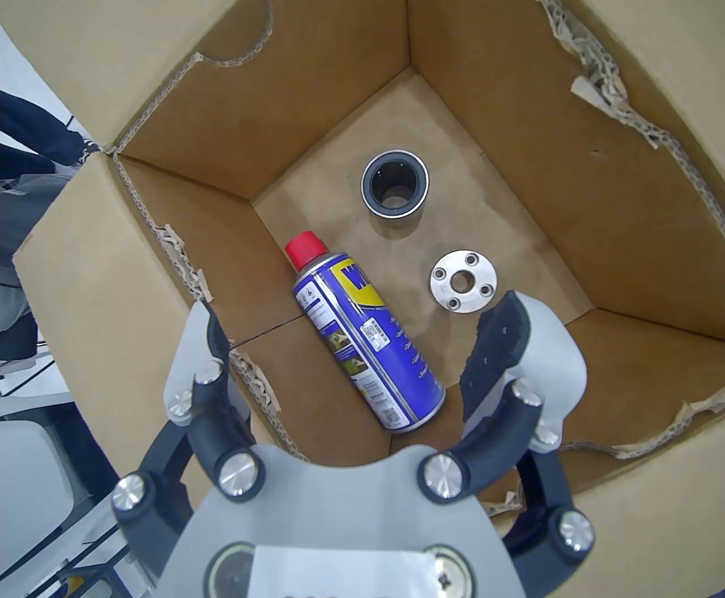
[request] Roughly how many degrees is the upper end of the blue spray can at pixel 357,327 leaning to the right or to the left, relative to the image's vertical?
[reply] left by 36°
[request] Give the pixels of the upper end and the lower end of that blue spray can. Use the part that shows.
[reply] 293,238 and 425,422
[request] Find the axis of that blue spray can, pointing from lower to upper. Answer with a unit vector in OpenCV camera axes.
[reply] [-0.58, -0.81, 0.02]
